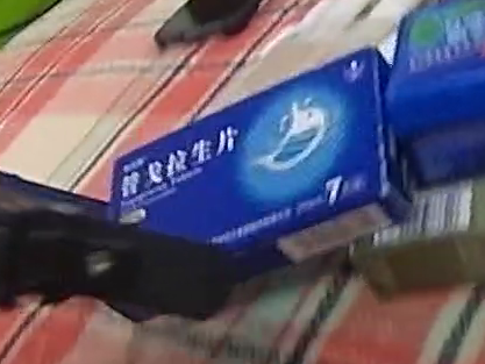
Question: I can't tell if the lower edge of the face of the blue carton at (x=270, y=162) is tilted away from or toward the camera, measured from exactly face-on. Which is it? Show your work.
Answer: Normal (right, down, forward): (-0.51, -0.56, -0.65)
Result: Toward the camera

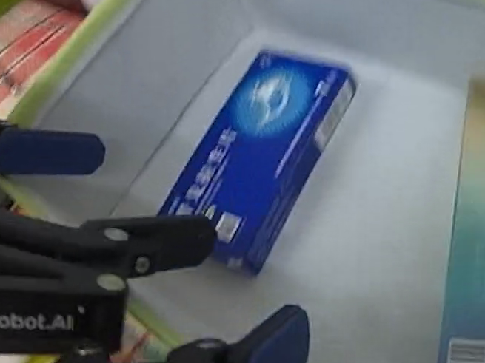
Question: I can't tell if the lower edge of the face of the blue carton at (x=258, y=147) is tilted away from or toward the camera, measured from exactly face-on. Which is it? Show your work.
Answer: Normal (right, down, forward): (-0.39, -0.46, -0.80)
Result: Toward the camera

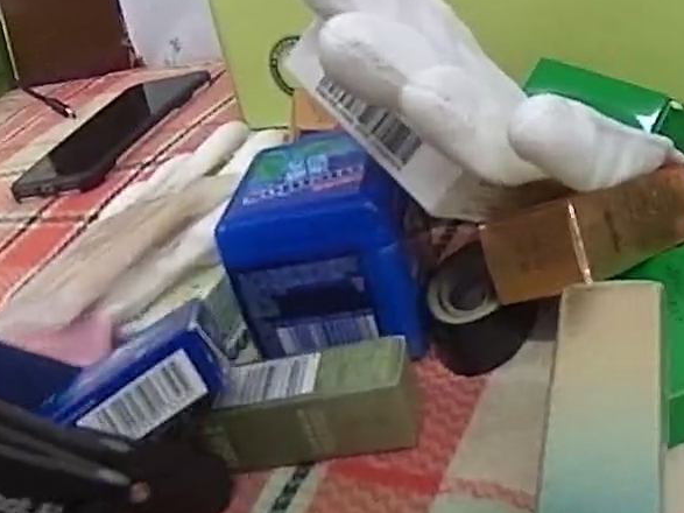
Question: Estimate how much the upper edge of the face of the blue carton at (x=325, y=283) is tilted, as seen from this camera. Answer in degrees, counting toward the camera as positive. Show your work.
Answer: Normal (right, down, forward): (-0.16, 0.52, -0.84)
Result: 34

